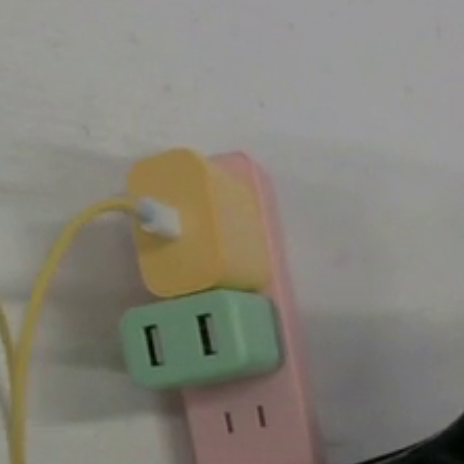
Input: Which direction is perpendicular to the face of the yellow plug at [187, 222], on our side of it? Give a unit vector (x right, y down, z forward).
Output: [-0.29, -0.10, -0.95]
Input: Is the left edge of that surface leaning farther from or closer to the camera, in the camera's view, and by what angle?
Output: farther by 20 deg
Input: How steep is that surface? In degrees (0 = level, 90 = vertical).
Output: 48 deg
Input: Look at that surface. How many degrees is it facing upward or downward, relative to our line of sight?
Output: up by 7 deg
